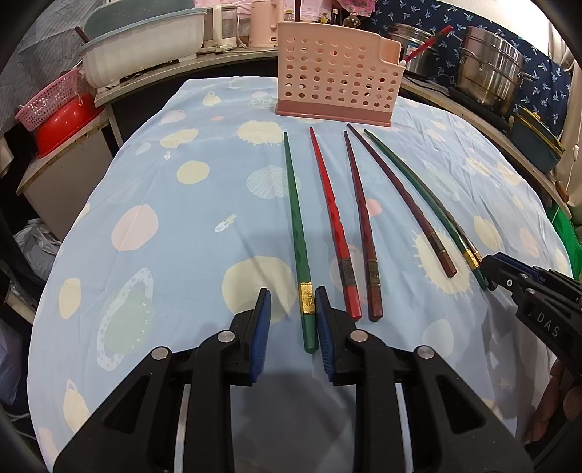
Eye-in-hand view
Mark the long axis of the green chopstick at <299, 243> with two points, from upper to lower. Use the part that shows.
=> <285, 132> and <312, 353>
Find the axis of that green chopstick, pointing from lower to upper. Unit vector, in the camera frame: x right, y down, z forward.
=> x=-0.08, y=-0.78, z=0.63
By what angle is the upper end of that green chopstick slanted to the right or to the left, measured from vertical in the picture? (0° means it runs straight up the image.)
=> To the left by 7°
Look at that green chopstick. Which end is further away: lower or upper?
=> The upper end
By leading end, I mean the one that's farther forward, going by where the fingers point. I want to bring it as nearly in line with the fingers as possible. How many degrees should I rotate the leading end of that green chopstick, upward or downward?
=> Turn it downward by 36°
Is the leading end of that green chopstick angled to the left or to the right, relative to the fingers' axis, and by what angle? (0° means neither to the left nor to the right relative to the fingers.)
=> To the left by 5°
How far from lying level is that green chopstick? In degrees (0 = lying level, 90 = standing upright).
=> 1°
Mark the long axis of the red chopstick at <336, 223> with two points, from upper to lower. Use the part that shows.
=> <310, 127> and <355, 320>
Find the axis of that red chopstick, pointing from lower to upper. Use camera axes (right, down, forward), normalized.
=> x=-0.05, y=-0.78, z=0.62
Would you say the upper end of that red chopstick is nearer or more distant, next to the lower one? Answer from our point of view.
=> More distant
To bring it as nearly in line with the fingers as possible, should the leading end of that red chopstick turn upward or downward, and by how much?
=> Turn it downward by 36°
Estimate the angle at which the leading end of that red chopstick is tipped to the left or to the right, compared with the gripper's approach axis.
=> To the left by 3°
